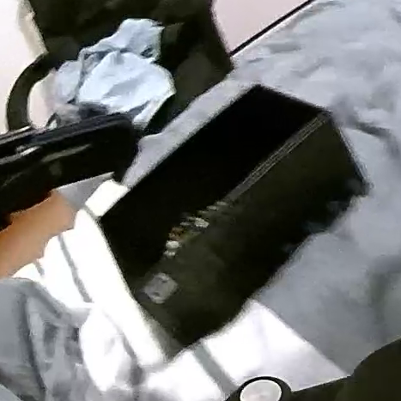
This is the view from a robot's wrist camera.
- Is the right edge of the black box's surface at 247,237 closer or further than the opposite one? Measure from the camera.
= further
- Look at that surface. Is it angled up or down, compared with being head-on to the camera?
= down
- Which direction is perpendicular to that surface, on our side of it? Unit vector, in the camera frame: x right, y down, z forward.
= x=0.30, y=0.28, z=-0.91
